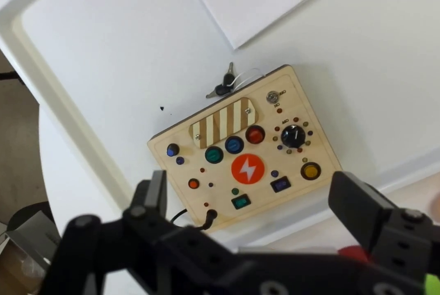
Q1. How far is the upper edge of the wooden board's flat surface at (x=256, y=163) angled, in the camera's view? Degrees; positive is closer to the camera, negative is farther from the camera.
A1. 19

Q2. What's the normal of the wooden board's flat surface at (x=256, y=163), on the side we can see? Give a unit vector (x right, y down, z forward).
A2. [-0.08, 0.27, -0.96]

